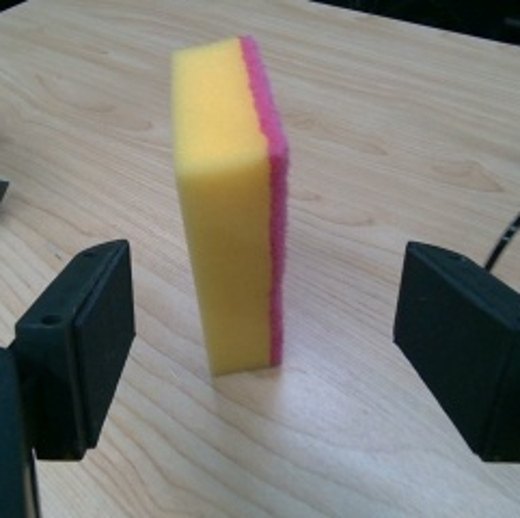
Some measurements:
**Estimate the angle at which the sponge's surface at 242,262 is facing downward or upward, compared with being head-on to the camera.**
Down by 49 degrees.

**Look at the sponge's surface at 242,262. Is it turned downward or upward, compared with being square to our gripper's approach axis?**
Down.

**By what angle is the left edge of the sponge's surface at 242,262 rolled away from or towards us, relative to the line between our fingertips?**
Towards by 5 degrees.

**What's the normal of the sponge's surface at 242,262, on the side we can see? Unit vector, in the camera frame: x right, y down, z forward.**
x=0.13, y=0.75, z=-0.65

